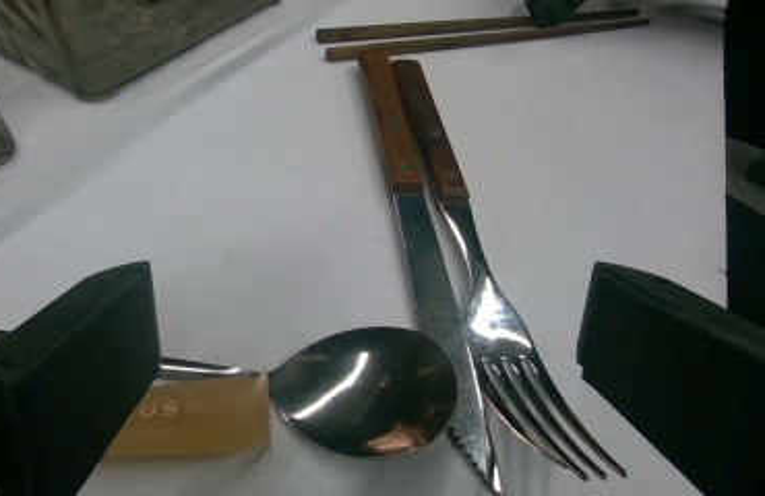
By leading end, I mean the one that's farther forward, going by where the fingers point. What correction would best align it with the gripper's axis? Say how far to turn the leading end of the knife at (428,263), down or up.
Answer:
Turn it 38 degrees down.
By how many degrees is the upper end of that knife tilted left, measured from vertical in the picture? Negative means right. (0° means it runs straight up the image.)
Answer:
15
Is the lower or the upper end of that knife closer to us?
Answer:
Lower.
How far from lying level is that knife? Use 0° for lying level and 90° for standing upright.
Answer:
3 degrees.
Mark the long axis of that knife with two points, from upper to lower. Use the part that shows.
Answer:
(369,50) and (490,494)
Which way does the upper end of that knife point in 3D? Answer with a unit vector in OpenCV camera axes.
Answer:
x=-0.17, y=-0.82, z=0.54
